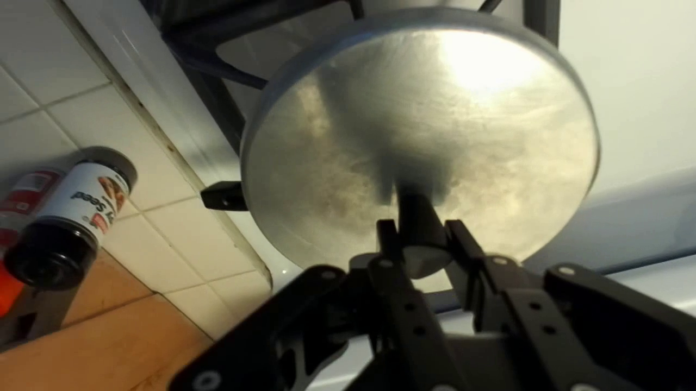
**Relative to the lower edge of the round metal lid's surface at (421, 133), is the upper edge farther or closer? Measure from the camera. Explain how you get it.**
Normal (right, down, forward): (-0.02, 0.65, -0.76)
Result: closer

